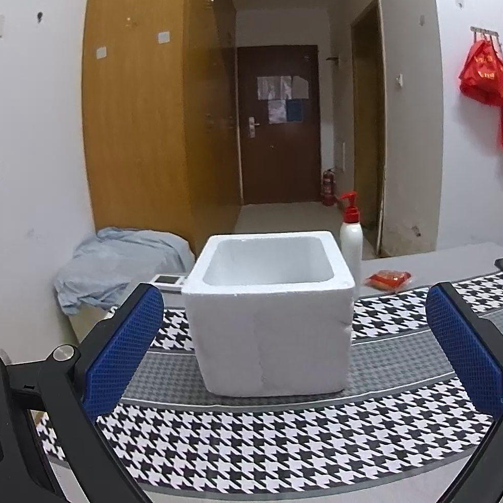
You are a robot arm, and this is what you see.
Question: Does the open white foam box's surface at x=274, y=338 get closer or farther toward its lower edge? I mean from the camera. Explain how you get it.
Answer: Normal (right, down, forward): [-0.06, 0.39, -0.92]
Result: farther

